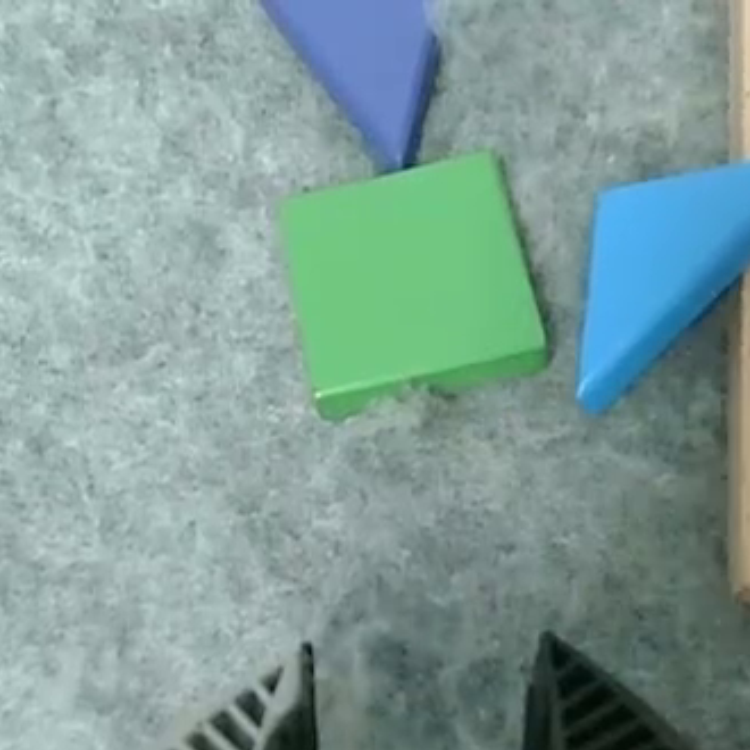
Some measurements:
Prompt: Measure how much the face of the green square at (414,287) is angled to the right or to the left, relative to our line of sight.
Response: left by 7 degrees

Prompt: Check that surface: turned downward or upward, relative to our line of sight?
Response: up

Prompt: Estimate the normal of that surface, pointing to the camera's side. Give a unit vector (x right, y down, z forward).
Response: x=-0.15, y=-0.39, z=-0.91

